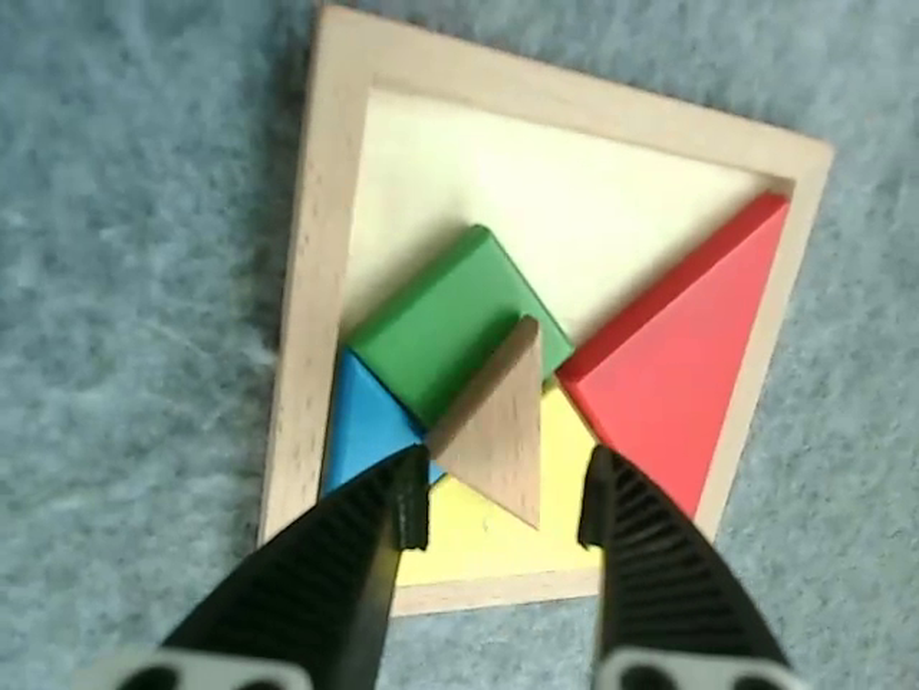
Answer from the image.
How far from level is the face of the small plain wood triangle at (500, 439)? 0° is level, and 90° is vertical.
5 deg
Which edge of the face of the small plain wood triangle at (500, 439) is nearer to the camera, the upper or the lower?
the upper edge
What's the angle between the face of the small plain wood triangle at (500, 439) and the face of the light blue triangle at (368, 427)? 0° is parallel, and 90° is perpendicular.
5 deg
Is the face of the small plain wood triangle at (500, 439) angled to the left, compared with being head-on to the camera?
no
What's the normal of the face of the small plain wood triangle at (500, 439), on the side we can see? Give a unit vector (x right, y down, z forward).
x=0.46, y=0.28, z=-0.84
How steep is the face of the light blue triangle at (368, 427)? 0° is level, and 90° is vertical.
1 deg
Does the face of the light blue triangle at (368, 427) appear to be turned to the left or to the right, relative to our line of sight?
to the right
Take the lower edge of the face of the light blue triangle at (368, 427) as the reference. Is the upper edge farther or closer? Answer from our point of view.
closer
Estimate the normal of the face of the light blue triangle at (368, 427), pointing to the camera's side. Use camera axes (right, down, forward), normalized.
x=0.38, y=0.32, z=-0.87
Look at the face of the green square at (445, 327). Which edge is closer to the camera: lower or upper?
the upper edge
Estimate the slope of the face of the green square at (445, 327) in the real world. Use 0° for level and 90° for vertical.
2 deg
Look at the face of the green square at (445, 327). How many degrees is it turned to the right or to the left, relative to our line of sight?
to the right by 22 deg
